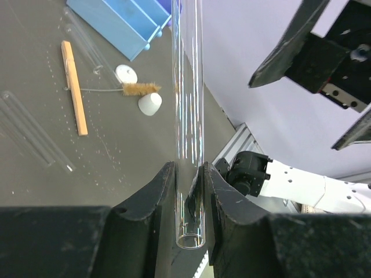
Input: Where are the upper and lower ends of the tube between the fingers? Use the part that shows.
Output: [187, 0] and [190, 248]
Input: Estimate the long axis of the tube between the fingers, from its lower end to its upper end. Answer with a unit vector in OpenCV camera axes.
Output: [-0.01, -1.00, -0.03]
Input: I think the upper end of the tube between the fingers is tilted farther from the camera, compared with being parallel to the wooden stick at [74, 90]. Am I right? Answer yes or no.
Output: No
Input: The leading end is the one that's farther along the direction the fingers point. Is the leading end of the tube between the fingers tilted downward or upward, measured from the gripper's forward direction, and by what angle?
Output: Up by 42 degrees
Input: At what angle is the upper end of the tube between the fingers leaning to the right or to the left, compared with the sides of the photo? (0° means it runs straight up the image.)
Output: Left by 1 degree
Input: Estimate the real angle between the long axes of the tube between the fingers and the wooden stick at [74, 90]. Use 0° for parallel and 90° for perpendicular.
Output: 19 degrees
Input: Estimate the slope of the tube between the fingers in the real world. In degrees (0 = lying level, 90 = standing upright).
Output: 21 degrees
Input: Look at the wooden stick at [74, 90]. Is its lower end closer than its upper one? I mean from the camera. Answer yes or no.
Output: Yes
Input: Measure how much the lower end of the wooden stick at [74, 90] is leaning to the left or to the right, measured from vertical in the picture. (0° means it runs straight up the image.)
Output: Right by 12 degrees
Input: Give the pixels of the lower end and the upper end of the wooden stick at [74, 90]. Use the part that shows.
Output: [84, 135] and [64, 40]
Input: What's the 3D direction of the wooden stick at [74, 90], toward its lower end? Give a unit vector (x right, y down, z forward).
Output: [0.28, 0.95, -0.17]
